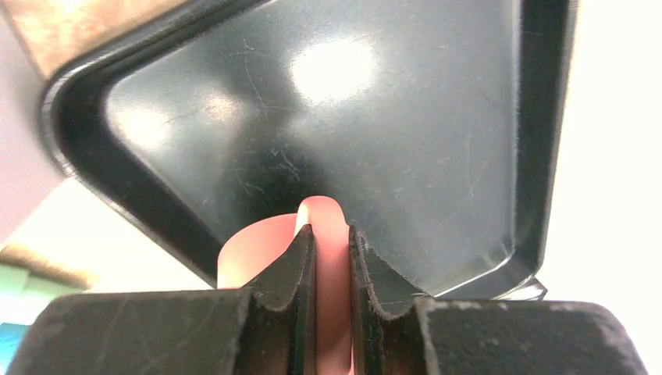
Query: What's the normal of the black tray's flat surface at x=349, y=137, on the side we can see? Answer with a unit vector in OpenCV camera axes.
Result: (0.25, 0.62, -0.74)
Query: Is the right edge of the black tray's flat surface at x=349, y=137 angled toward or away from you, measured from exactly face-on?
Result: away from me
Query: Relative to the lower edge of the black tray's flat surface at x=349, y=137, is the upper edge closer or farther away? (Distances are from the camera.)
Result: closer
